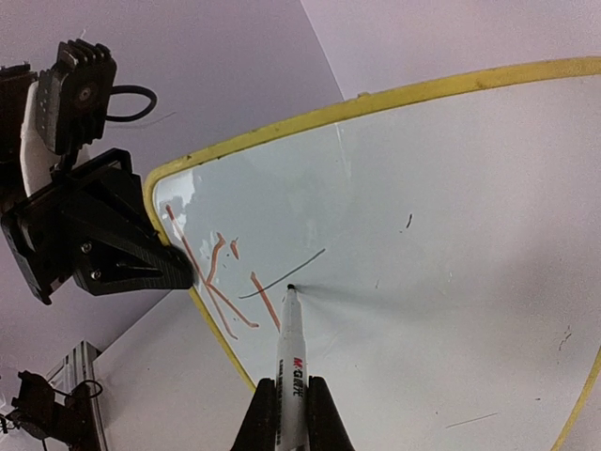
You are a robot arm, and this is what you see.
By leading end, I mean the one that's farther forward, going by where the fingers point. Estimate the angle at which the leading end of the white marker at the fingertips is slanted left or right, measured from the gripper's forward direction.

0°

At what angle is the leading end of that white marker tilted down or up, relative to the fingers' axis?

6° down

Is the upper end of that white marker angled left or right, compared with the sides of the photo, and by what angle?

0°

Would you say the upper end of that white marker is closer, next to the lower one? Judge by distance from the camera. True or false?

false

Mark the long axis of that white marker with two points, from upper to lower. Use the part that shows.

291,285 and 291,450

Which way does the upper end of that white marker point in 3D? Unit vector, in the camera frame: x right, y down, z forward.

(-0.02, -0.34, 0.94)

